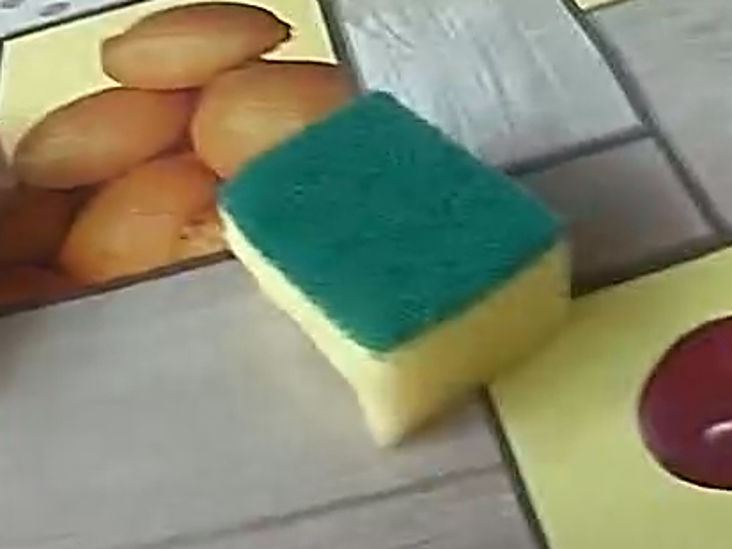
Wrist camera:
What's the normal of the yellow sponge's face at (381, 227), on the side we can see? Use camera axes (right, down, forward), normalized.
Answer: [-0.22, -0.65, -0.72]
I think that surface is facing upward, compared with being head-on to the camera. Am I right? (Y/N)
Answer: Y
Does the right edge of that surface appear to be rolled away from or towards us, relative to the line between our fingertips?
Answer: Towards.
